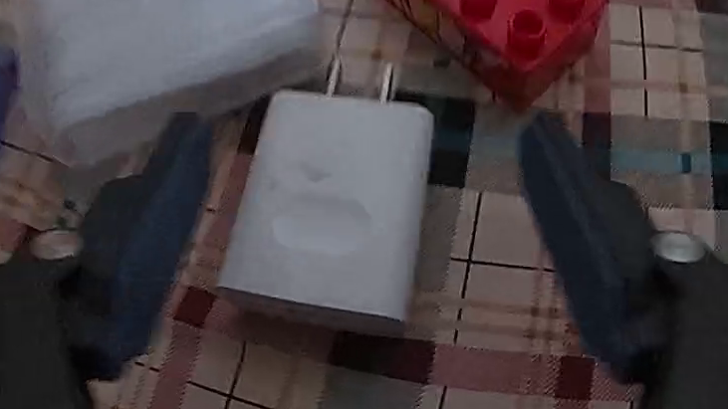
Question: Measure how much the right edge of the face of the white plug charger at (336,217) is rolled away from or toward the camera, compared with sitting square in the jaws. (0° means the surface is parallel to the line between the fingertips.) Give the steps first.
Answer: Normal (right, down, forward): (-0.07, -0.37, -0.93)
Line between the fingertips: (1.00, 0.00, 0.01)
Result: 4 deg toward the camera

